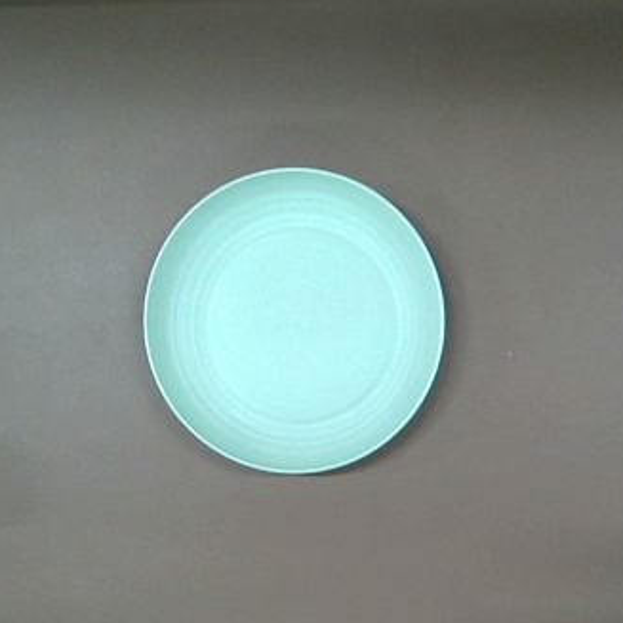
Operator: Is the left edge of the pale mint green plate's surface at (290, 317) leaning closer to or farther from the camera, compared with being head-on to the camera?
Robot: farther
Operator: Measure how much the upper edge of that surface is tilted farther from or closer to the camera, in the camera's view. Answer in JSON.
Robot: {"direction": "farther", "degrees": 6}
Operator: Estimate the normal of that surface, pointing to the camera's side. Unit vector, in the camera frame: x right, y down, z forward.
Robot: [-0.12, -0.11, -0.99]
